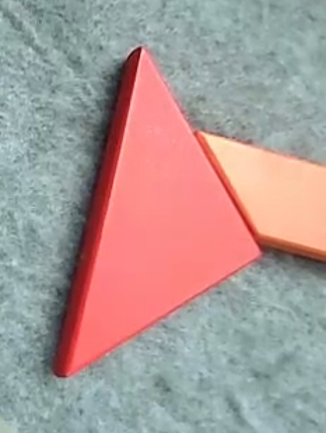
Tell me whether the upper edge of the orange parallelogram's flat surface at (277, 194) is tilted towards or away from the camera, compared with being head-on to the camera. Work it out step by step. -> Normal (right, down, forward): x=0.52, y=-0.16, z=-0.84
Result: away
